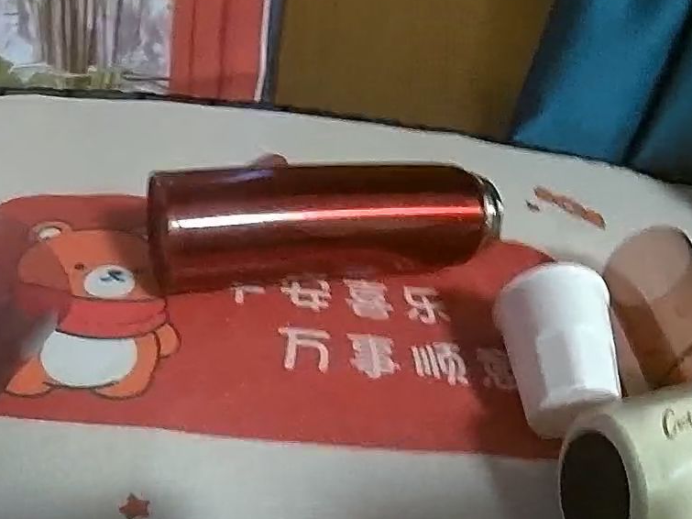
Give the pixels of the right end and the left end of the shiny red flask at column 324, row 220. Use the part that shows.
column 501, row 210 and column 146, row 238
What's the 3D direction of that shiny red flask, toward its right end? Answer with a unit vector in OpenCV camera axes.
x=0.91, y=-0.10, z=0.41
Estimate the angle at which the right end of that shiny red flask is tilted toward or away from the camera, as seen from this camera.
away from the camera by 25°
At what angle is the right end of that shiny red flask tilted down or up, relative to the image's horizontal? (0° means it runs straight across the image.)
up by 5°
